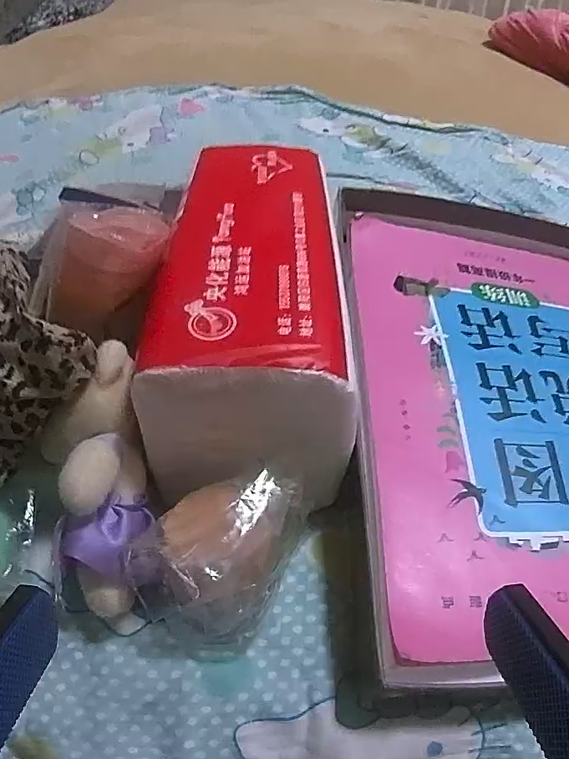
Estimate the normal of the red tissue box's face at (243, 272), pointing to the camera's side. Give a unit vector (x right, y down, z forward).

[0.04, -0.66, -0.75]

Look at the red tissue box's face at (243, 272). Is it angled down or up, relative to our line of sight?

Up

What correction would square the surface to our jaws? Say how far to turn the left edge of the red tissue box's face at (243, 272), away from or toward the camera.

Turn it away from the camera by 1°

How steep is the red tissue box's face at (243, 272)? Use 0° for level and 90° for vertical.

2°

